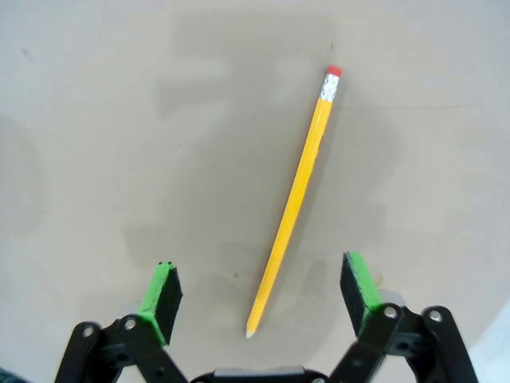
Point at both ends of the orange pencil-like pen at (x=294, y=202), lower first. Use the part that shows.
(x=247, y=337) and (x=336, y=66)

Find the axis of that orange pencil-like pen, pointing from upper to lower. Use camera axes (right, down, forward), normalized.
[-0.24, 0.90, 0.37]

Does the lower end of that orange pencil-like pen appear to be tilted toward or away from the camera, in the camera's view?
Away from the camera

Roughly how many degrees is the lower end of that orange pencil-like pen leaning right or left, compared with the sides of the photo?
Left by 18 degrees

